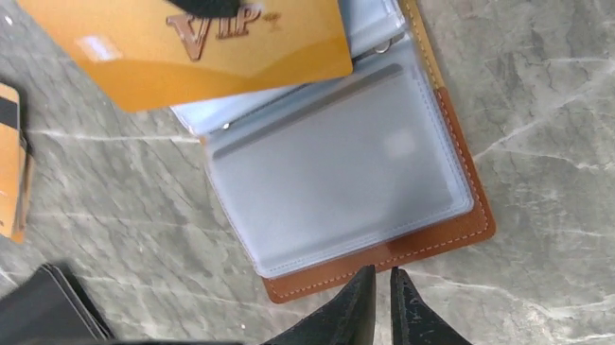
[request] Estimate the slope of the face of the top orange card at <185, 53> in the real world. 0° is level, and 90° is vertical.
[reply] 40 degrees
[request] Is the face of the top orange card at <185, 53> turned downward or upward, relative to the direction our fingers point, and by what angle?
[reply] Down by 2 degrees
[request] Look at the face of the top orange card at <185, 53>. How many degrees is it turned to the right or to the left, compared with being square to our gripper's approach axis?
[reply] Right by 5 degrees
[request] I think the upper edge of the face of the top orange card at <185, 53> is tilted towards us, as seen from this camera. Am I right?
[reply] Yes
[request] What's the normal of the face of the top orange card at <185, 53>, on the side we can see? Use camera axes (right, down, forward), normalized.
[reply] x=-0.07, y=0.70, z=-0.71
